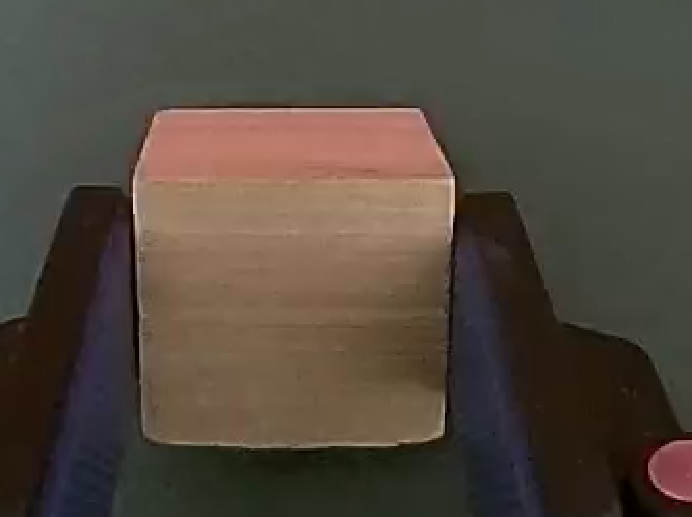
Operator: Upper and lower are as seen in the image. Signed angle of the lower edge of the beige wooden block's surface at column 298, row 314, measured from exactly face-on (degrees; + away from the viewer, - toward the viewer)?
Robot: 29
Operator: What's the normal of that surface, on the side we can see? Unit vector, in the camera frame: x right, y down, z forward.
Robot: x=0.03, y=0.45, z=-0.89
